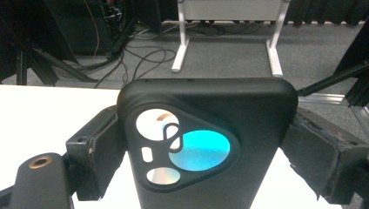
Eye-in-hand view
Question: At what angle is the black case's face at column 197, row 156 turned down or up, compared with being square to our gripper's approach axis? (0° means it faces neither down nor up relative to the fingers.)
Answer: 9 degrees down

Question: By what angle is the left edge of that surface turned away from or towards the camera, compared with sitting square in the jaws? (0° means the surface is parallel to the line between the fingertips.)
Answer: 1 degree towards

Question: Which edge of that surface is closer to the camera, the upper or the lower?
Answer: upper

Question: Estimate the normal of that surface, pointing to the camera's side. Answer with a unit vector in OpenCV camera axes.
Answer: x=0.02, y=0.46, z=-0.89

